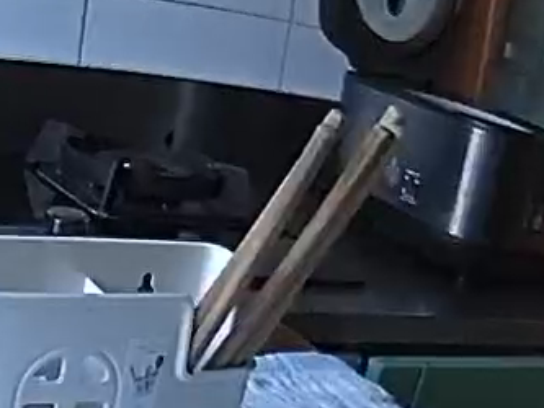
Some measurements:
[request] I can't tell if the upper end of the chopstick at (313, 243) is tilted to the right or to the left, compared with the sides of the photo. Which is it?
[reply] Right
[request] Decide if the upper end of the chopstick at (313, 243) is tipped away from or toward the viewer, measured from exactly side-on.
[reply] Toward
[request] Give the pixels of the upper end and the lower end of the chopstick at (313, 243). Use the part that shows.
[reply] (398, 114) and (224, 370)
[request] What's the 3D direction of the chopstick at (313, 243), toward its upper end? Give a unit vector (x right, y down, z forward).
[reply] x=0.48, y=-0.73, z=-0.49
